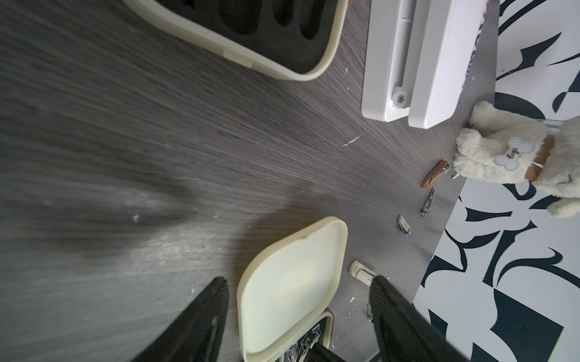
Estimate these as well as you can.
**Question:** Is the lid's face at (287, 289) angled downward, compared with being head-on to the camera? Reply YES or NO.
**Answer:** YES

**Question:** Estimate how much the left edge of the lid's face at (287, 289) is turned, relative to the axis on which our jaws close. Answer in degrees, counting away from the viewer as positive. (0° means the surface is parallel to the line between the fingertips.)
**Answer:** -40

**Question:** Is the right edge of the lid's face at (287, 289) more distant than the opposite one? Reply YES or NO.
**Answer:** YES

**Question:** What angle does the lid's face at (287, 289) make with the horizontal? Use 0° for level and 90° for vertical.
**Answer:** 1°

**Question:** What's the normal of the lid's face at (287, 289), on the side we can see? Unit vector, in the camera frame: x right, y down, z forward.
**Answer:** x=0.63, y=0.34, z=-0.70

